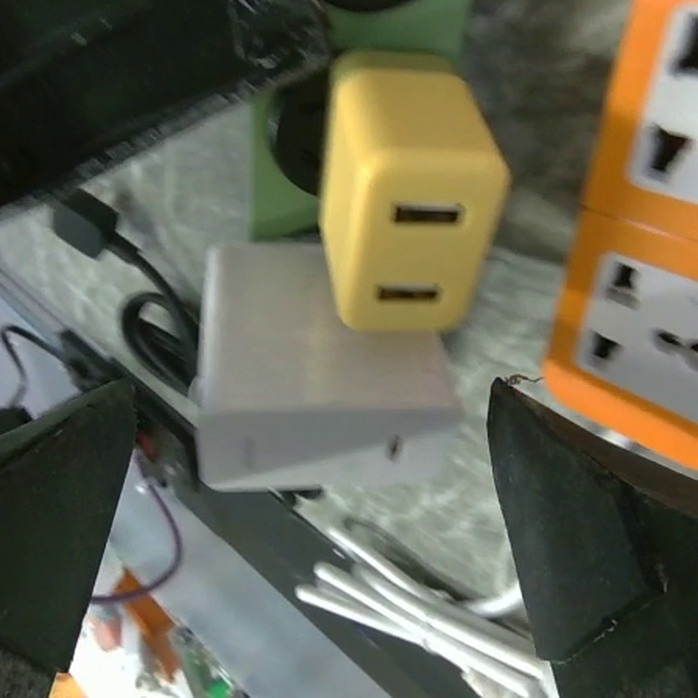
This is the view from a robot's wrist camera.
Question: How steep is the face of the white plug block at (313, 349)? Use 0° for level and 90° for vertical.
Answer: 87 degrees

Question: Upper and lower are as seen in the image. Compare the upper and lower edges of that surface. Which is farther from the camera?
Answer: upper

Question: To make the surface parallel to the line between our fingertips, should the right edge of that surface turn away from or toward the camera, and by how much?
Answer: turn it 2 degrees toward the camera

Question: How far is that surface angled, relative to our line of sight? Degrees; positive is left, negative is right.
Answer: -1

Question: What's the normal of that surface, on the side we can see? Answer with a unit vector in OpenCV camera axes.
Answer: (0.06, -0.65, -0.76)

